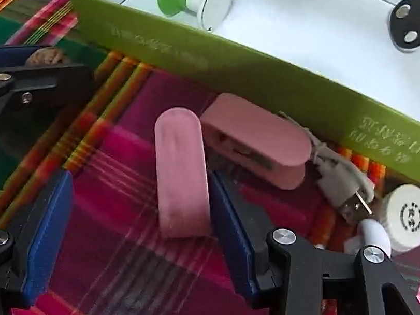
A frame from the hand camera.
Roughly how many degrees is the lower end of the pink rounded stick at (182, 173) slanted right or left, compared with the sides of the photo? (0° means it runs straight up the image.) 6° right
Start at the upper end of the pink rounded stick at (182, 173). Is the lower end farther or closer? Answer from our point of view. closer
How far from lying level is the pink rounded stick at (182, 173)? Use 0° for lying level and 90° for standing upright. 9°
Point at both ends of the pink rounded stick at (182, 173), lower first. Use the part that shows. (187, 237) and (175, 108)
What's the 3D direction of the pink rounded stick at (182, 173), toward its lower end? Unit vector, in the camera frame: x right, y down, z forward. (0.14, 0.95, -0.28)
